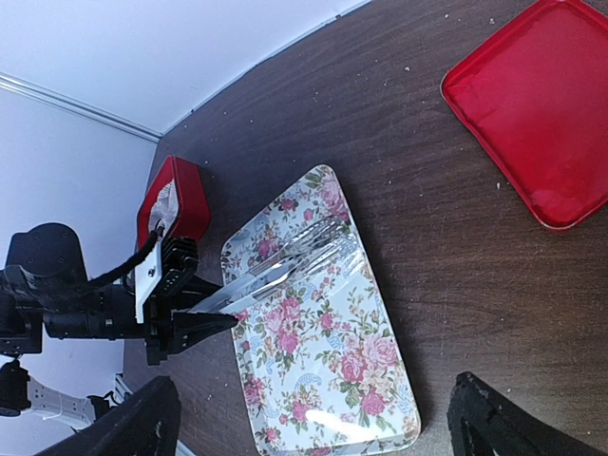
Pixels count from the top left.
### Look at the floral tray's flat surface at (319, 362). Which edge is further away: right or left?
the left edge

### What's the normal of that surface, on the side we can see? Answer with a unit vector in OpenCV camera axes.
[-0.68, -0.22, -0.70]

